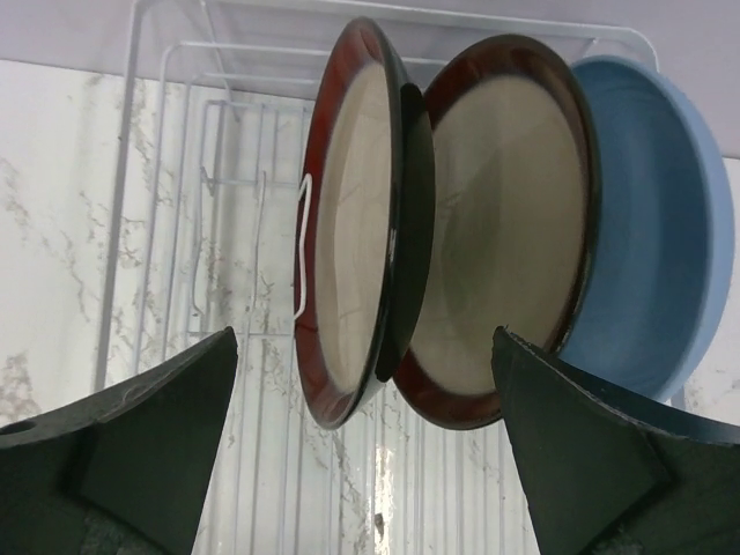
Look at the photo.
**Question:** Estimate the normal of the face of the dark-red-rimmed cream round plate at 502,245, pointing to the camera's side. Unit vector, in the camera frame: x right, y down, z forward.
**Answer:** [-0.95, -0.11, -0.30]

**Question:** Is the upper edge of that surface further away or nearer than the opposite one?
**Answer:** Further away

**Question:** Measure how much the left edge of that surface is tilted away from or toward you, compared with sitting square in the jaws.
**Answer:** Away from me by 72 deg

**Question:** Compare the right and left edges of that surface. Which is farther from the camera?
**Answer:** The left edge

